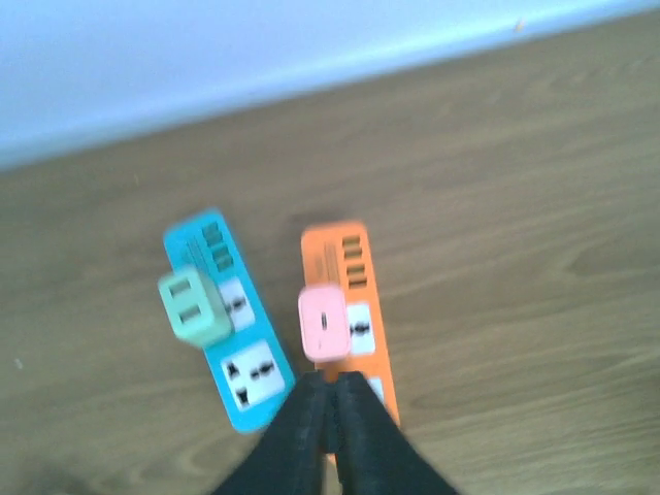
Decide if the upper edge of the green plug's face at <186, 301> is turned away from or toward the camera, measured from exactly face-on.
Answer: away
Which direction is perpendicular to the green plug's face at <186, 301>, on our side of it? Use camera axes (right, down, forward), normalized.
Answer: (-0.04, -0.37, -0.93)
